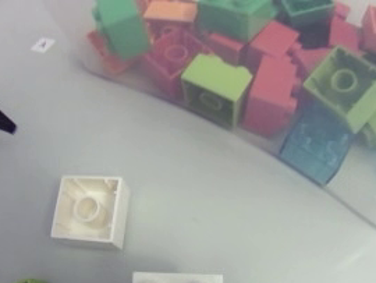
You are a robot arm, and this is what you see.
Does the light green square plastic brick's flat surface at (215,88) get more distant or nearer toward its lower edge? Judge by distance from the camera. more distant
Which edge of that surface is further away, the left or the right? left
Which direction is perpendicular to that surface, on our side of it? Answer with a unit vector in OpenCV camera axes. [-0.53, 0.79, -0.31]
